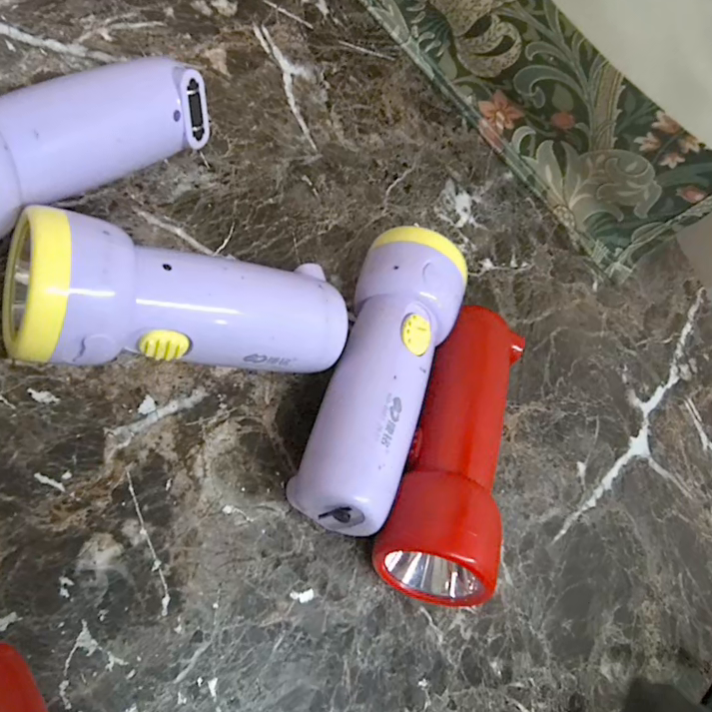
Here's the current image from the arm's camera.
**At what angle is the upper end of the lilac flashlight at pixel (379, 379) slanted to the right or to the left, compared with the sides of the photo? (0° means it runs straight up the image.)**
right by 18 degrees

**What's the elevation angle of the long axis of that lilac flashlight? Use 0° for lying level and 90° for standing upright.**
4 degrees

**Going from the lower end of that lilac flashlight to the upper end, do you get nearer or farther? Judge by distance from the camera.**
farther

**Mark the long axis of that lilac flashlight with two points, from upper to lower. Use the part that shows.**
(427, 229) and (330, 529)

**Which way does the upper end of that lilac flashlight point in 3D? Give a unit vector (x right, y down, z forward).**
(0.30, -0.80, 0.52)

